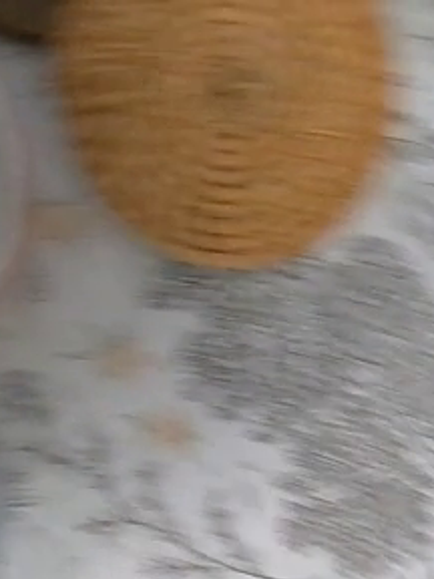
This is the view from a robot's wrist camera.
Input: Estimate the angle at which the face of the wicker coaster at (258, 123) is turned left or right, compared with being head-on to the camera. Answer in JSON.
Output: {"direction": "right", "degrees": 12}
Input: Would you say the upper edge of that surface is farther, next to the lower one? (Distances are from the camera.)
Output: Yes
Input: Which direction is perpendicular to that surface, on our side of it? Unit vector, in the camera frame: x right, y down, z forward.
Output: [0.15, -0.15, -0.98]
